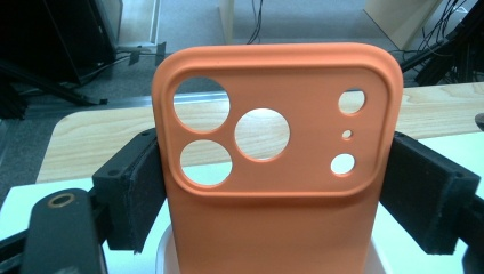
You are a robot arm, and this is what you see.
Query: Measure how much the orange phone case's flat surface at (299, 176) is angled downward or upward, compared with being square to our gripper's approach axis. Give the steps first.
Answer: Normal (right, down, forward): [-0.01, 0.38, -0.93]
Fingers: [0.00, -0.30, 0.95]
Result: 5 deg downward
